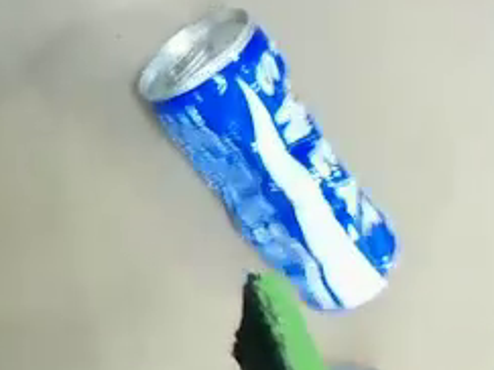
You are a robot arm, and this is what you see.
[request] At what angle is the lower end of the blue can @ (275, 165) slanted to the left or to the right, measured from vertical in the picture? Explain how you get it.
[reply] Ends: lower (368, 300); upper (177, 33)
Result: 36 degrees to the right.
